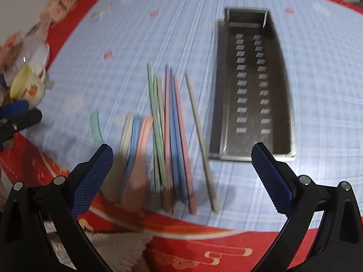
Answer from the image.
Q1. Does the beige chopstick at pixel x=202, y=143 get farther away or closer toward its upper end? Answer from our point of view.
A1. Farther away.

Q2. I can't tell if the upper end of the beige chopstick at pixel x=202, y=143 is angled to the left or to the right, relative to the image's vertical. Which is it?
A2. Left.

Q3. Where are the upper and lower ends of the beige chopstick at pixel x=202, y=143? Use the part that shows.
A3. x=186, y=73 and x=216, y=212

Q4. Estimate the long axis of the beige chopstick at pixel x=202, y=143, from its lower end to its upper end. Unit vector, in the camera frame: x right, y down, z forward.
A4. (-0.16, -0.95, 0.28)

